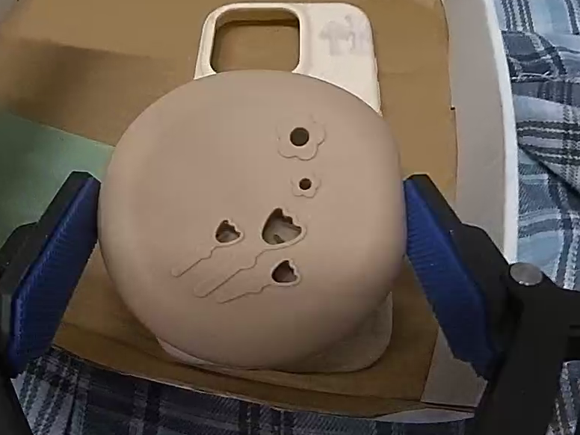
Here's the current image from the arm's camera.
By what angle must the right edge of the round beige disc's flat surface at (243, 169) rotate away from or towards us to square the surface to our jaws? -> Turn it away from us by 4 degrees
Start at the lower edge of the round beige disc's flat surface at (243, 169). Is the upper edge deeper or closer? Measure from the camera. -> Deeper
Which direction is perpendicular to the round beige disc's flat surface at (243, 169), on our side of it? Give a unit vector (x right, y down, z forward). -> [0.03, -0.26, -0.96]
